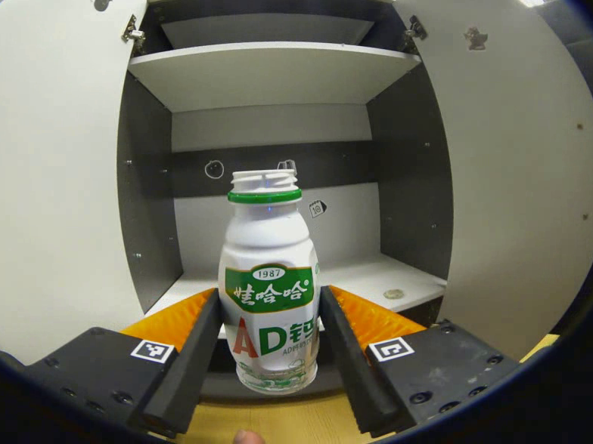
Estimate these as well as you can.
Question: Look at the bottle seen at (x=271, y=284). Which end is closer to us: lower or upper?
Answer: the upper end

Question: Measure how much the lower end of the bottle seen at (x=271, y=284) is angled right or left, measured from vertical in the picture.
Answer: 5 degrees right

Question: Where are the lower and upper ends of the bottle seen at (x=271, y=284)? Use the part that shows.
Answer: (x=283, y=394) and (x=261, y=170)

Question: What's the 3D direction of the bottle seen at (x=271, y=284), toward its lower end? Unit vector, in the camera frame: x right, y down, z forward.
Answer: (0.07, 0.99, 0.10)

